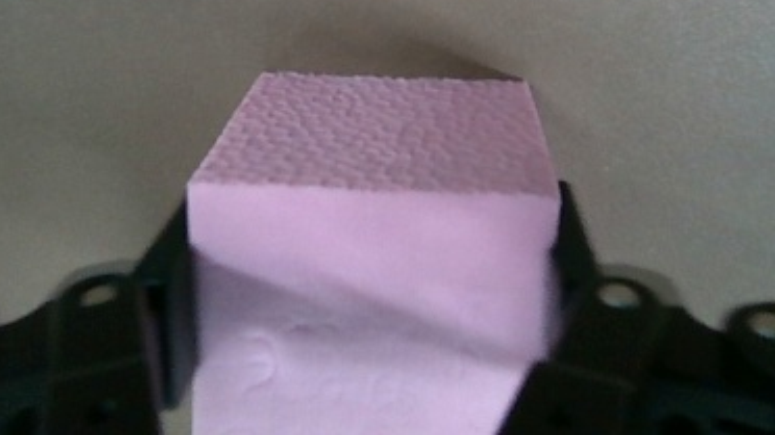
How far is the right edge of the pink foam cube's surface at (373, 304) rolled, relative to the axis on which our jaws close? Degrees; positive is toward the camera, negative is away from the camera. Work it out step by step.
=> Normal (right, down, forward): x=-0.01, y=0.42, z=-0.91
Line between the fingertips: x=1.00, y=-0.01, z=-0.06
Result: -2
